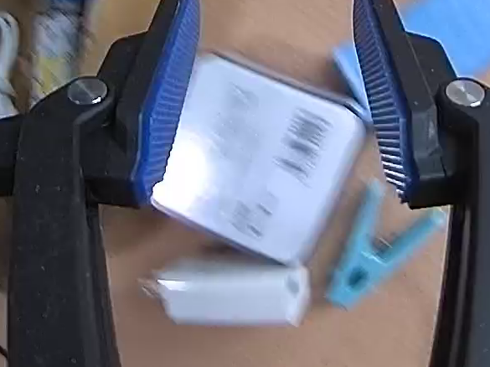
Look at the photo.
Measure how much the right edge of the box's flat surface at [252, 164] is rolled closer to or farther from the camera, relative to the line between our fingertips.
14° closer to the camera
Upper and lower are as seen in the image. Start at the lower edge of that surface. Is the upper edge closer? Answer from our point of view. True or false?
true
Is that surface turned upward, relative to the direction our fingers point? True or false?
true
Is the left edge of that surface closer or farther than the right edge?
farther
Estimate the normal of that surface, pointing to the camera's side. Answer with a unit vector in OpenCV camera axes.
[-0.29, 0.23, -0.93]
